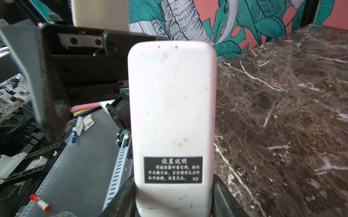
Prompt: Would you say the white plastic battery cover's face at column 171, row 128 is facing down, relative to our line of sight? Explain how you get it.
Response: Normal (right, down, forward): [-0.01, 0.11, -0.99]
Result: yes

